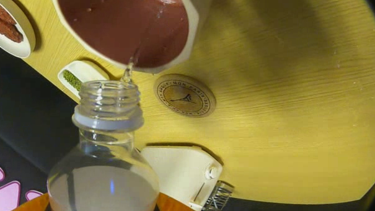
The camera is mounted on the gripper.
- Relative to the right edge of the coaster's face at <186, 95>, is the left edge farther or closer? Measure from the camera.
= farther
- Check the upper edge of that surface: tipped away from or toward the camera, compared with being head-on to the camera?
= toward the camera
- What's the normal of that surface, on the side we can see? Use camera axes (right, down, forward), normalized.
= [-0.33, 0.78, -0.54]
